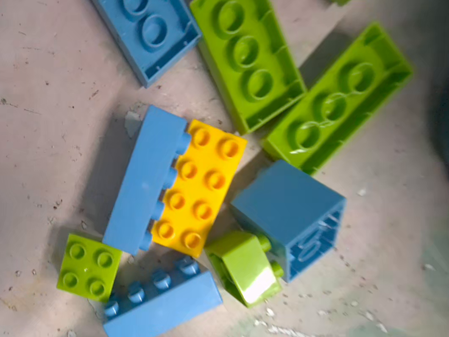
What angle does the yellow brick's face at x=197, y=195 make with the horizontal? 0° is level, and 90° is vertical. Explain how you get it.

Normal (right, down, forward): x=0.35, y=-0.04, z=-0.93
Up: x=0.34, y=-0.05, z=-0.94
Result: 1°

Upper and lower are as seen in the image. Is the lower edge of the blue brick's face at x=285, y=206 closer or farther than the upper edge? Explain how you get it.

Normal (right, down, forward): x=-0.24, y=-0.56, z=-0.79
Result: Closer

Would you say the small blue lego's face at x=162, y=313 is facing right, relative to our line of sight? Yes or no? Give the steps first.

Normal (right, down, forward): x=0.34, y=-0.05, z=-0.94
Result: Yes

